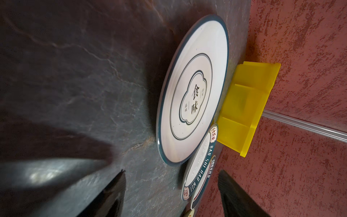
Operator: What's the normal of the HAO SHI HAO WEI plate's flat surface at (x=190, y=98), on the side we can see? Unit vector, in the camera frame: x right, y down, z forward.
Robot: x=0.80, y=0.32, z=-0.51
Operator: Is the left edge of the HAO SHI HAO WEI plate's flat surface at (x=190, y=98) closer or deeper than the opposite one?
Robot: Closer.
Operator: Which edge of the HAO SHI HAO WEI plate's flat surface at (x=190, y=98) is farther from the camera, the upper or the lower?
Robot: Lower.
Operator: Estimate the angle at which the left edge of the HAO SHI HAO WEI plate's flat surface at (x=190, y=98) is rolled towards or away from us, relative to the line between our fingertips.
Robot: Towards by 52°.
